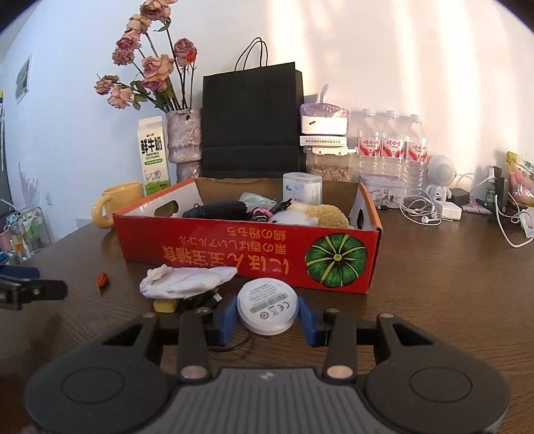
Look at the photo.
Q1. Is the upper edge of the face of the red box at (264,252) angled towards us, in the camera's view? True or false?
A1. True

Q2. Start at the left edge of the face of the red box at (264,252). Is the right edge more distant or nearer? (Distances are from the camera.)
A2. Nearer

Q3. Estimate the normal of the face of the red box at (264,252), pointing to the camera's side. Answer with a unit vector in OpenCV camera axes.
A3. (-0.27, 0.37, -0.89)

